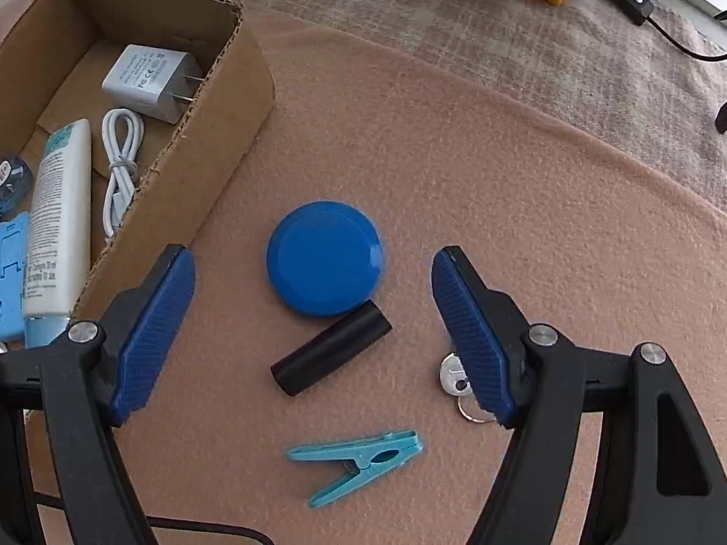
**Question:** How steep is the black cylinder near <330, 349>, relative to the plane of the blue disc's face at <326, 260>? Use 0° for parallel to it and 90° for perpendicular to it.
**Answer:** 1°

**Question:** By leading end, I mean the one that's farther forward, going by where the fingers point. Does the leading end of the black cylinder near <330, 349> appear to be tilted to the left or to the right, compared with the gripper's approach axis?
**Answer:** right

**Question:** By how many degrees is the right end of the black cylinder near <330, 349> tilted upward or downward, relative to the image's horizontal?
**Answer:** 35° up

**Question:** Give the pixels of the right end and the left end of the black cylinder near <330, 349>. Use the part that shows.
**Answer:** <382, 311> and <277, 385>

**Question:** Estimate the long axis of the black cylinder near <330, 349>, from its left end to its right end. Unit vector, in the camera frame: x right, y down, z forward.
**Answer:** [0.79, -0.62, 0.04]

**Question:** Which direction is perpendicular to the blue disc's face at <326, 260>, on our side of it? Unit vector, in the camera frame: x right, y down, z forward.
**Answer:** [-0.03, -0.12, -0.99]

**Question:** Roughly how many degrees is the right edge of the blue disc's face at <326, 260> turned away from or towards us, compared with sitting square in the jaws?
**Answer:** 9° towards

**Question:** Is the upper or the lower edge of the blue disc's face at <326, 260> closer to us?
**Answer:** lower

